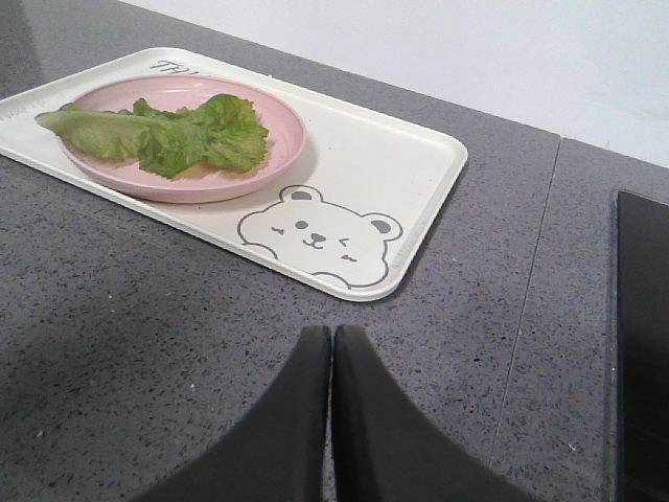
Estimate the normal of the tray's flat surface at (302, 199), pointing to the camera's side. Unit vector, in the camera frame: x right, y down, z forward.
[0.15, -0.76, -0.63]
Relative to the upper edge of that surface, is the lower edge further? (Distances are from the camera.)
No.
